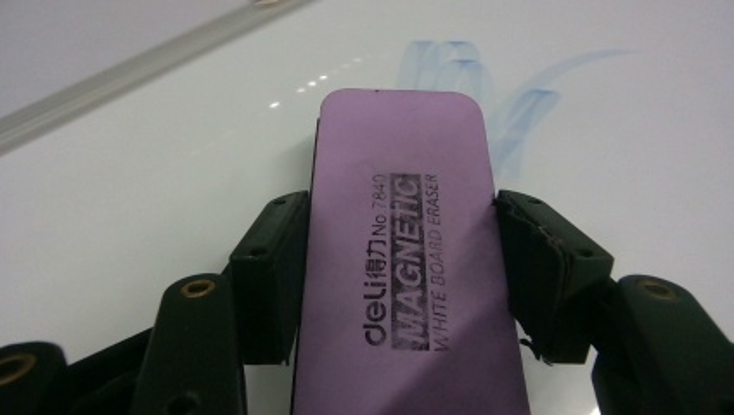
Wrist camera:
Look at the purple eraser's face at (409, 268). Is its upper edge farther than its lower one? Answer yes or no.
Yes.
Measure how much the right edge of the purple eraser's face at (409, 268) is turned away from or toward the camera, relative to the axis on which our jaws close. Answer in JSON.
{"direction": "away", "degrees": 2}
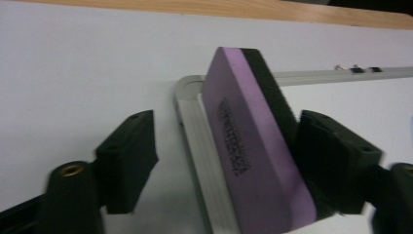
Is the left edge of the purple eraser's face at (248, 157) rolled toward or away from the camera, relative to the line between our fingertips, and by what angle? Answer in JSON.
{"direction": "away", "degrees": 66}
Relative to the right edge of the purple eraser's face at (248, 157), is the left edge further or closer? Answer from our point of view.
Further.
